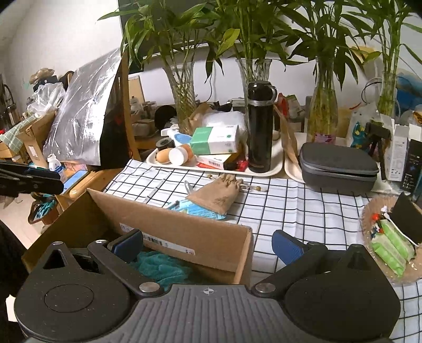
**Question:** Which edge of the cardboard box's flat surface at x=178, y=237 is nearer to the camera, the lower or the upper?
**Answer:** Upper.

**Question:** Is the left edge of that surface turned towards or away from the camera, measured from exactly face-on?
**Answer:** Away.

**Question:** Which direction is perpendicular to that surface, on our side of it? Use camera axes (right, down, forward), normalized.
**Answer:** x=-0.38, y=0.43, z=-0.82

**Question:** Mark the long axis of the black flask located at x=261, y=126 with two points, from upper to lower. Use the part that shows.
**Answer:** x=261, y=81 and x=258, y=172

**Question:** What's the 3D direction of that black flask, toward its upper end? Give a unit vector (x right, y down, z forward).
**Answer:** x=-0.08, y=-0.81, z=-0.58

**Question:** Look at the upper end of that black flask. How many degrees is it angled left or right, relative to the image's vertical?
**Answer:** Right by 2 degrees.

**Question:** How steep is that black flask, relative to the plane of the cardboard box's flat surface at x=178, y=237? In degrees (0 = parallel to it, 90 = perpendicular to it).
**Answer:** 9 degrees.

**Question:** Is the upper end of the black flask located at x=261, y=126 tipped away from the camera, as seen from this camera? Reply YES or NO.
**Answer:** NO

